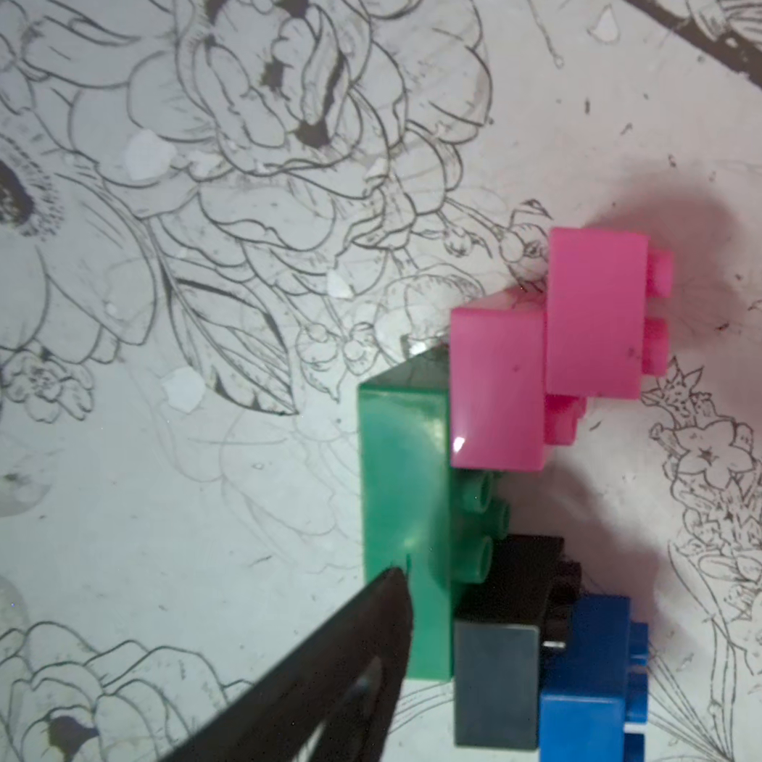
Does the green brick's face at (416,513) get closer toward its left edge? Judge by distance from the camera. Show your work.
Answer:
Normal (right, down, forward): x=-0.46, y=0.27, z=-0.84
Result: no
